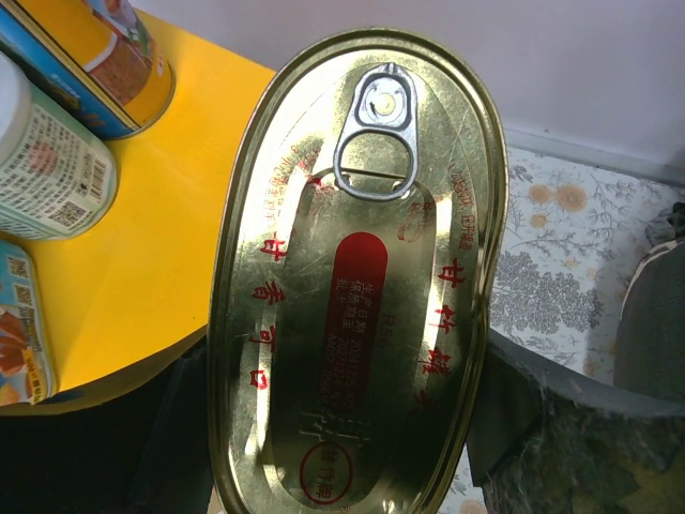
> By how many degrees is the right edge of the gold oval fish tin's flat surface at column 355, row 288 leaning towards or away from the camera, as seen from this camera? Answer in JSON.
{"direction": "none", "degrees": 0}
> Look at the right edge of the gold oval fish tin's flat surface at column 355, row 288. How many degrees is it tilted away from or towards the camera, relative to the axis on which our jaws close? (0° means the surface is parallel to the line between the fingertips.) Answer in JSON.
{"direction": "none", "degrees": 0}
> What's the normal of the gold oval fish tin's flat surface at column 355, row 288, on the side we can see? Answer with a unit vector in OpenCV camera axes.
x=-0.02, y=-0.07, z=-1.00
